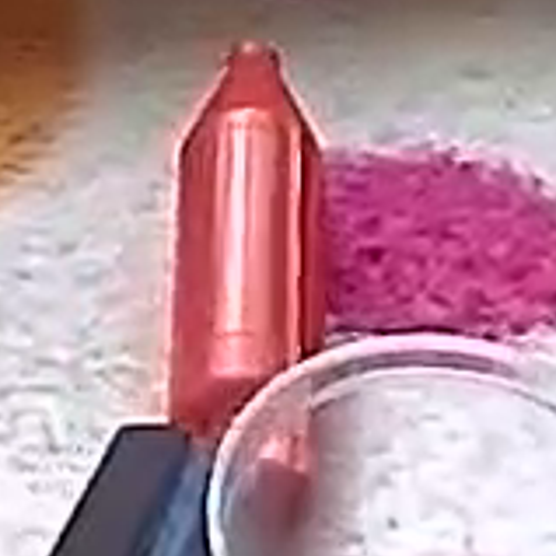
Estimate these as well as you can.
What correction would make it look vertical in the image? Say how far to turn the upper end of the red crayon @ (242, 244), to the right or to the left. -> Turn it left by 5°.
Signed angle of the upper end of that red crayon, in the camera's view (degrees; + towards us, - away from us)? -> -44
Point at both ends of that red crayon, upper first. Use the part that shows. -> (260, 44) and (225, 444)
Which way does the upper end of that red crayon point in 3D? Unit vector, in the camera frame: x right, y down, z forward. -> [0.05, -0.73, 0.69]
